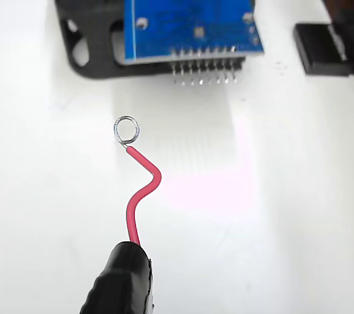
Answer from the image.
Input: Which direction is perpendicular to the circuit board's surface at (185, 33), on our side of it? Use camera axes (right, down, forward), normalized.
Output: x=0.00, y=-0.48, z=-0.88
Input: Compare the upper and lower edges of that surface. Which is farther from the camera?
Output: Upper.
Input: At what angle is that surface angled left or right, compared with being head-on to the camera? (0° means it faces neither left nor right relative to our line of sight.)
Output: 1° right.
